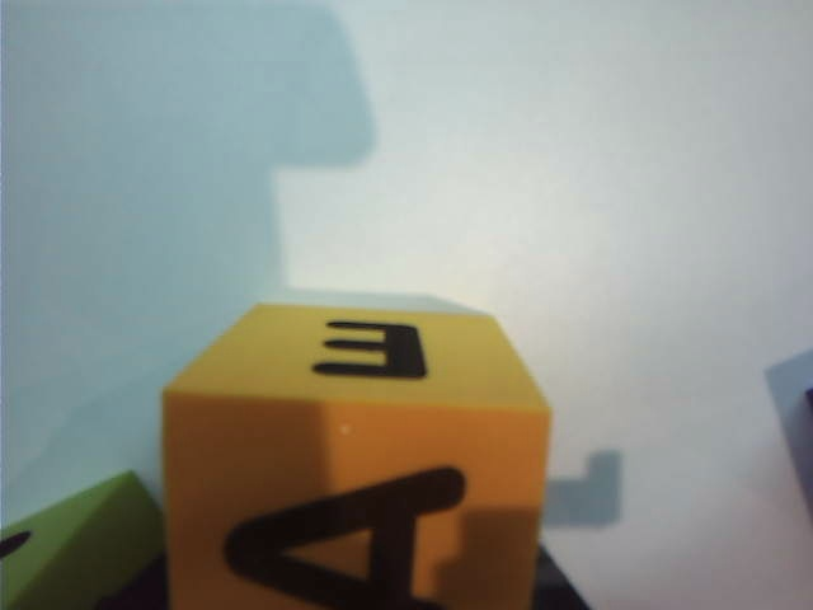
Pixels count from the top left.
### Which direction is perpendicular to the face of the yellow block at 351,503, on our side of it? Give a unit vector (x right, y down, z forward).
(0.00, 0.24, -0.97)

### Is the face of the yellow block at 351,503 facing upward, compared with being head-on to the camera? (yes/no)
No

